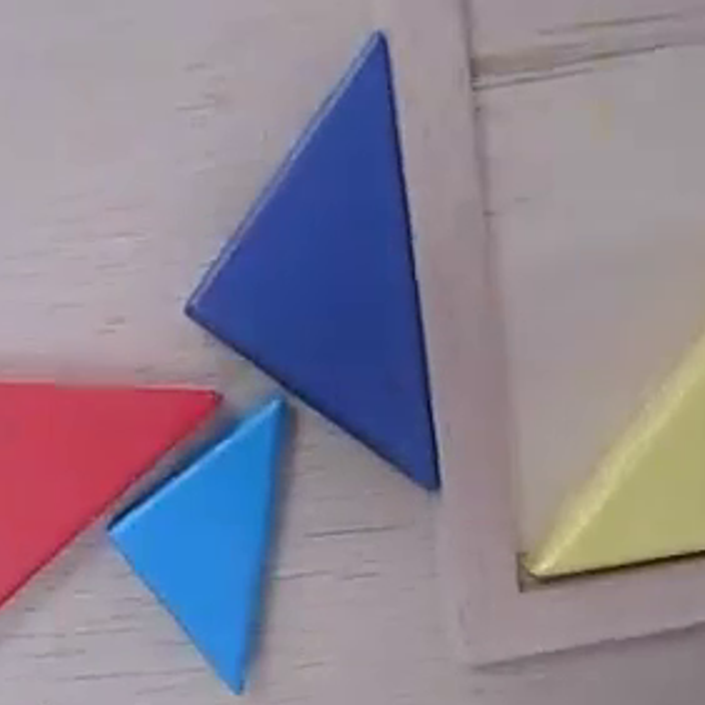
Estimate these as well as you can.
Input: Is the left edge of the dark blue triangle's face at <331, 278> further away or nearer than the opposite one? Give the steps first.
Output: Normal (right, down, forward): x=0.20, y=0.02, z=-0.98
Result: nearer
